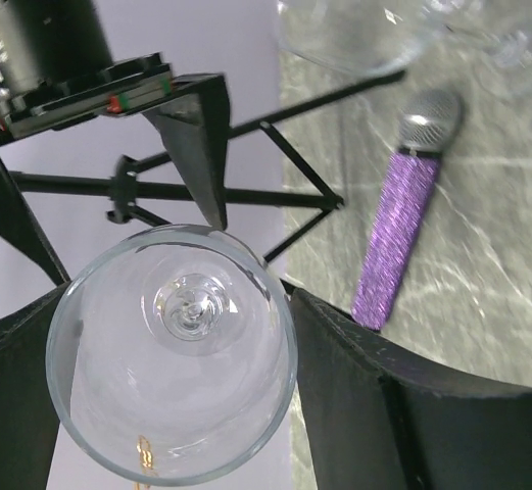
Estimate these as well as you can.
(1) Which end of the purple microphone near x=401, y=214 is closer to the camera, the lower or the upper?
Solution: Upper.
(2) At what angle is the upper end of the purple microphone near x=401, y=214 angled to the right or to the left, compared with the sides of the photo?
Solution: 17 degrees right.
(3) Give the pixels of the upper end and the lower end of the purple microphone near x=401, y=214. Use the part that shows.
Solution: x=439, y=89 and x=365, y=327
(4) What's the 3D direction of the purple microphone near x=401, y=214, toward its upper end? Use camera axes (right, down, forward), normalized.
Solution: [0.16, -0.91, -0.38]
